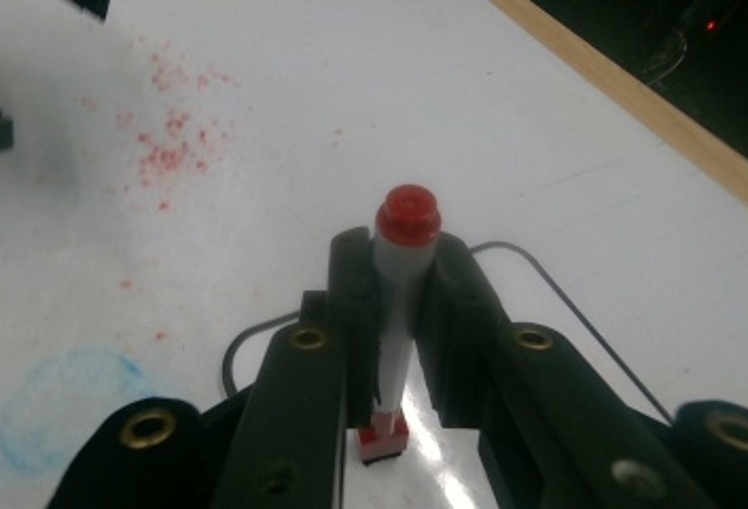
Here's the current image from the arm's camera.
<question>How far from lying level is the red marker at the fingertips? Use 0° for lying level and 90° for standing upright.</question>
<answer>71 deg</answer>
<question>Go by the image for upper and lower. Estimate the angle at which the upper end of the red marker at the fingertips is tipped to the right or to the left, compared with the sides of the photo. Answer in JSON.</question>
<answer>{"direction": "right", "degrees": 5}</answer>
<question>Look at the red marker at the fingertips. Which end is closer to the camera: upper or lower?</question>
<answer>the upper end</answer>
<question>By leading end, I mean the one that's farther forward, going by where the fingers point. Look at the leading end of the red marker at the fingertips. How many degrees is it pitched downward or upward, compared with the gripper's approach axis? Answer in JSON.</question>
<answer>{"direction": "down", "degrees": 70}</answer>
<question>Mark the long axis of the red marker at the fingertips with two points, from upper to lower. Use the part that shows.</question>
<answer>(410, 185) and (384, 464)</answer>
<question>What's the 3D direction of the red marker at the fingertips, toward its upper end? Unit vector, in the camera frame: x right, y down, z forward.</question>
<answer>x=0.03, y=-0.80, z=-0.60</answer>
